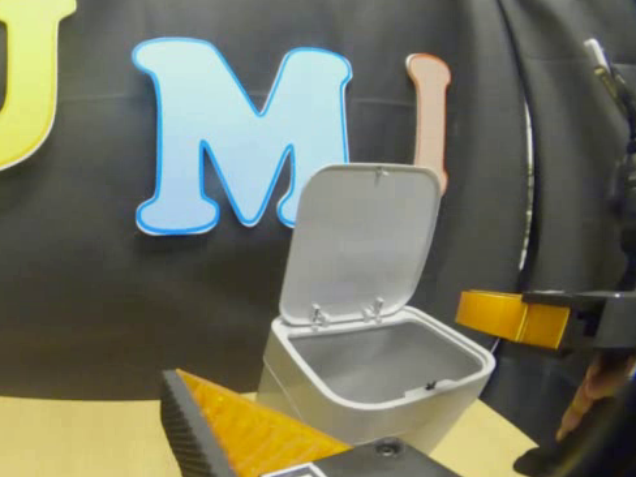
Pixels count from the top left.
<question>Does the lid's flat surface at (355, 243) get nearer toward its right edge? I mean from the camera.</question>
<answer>no</answer>
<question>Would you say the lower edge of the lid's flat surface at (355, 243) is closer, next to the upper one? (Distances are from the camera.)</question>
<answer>no</answer>
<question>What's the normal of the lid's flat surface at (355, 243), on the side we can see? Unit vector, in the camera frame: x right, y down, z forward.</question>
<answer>[0.42, 0.30, -0.85]</answer>
